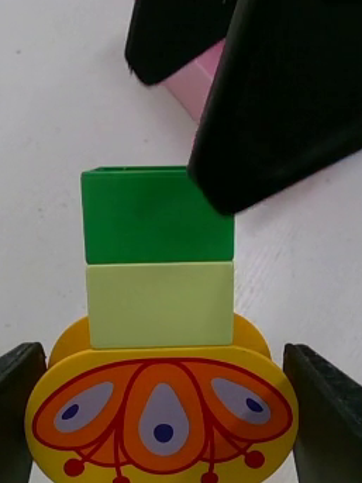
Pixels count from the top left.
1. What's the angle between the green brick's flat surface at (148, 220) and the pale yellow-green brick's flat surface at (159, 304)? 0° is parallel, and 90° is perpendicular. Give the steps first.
Normal (right, down, forward): x=0.03, y=0.06, z=-1.00
Other normal: x=0.04, y=0.13, z=-0.99
Result: 4 degrees
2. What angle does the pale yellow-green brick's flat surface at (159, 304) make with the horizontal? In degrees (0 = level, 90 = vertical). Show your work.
Normal (right, down, forward): x=0.04, y=0.13, z=-0.99
Up: x=-0.05, y=-0.45, z=-0.89
Result: 35 degrees
